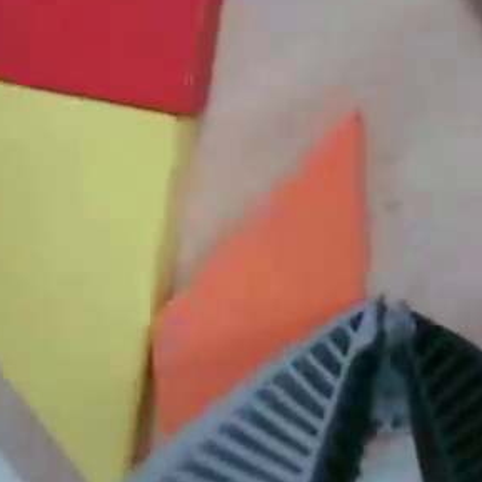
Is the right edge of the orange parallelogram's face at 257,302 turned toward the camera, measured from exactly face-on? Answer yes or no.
yes
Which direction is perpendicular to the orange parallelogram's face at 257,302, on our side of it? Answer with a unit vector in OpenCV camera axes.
[-0.28, 0.03, -0.96]
